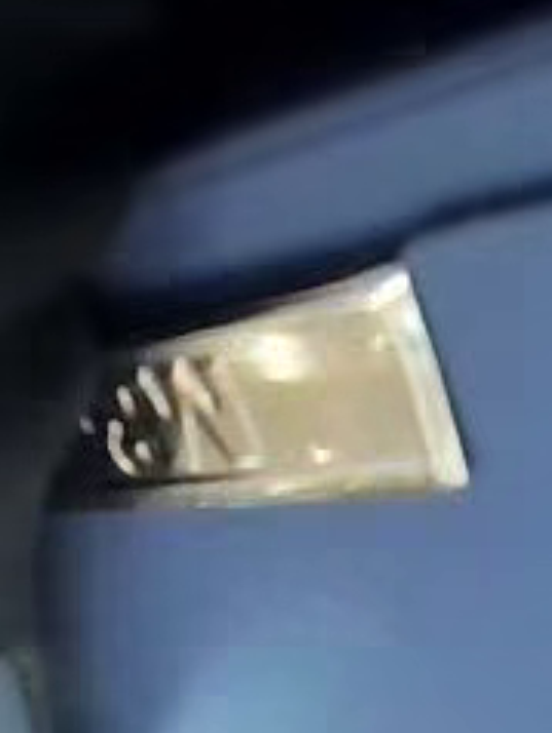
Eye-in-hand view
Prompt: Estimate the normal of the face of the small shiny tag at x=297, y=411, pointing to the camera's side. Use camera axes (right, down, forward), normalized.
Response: x=-0.49, y=0.39, z=-0.78

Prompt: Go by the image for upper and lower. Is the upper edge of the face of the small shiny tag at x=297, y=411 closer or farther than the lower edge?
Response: closer

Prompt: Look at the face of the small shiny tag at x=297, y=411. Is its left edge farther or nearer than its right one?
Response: farther

